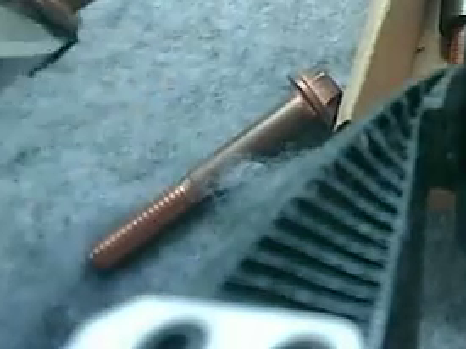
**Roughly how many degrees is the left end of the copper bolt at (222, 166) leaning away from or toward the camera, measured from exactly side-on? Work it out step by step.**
Ends: left (91, 263); right (335, 82)
Axis, right to left (right, down, forward): x=-0.80, y=0.60, z=0.04
Result: Away by 2 degrees.

